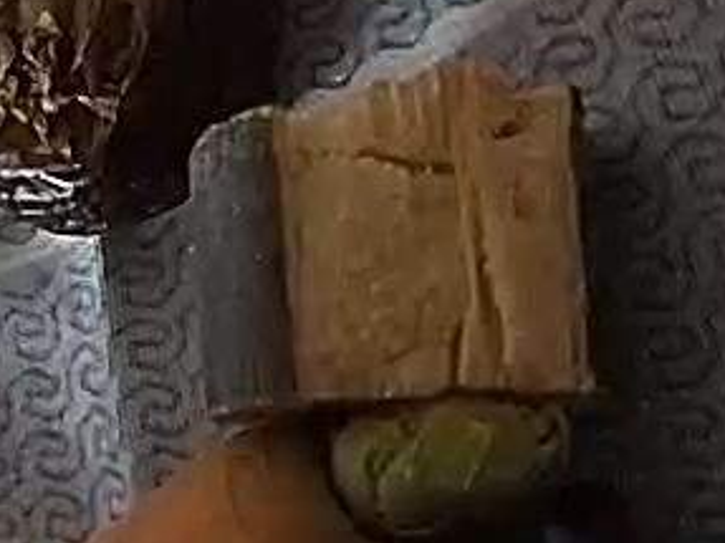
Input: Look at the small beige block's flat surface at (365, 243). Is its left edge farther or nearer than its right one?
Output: farther
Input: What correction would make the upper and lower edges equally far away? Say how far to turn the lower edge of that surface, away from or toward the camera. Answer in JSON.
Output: {"turn": "away", "degrees": 18}
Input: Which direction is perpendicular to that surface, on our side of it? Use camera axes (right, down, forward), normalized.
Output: x=-0.15, y=-0.29, z=-0.95
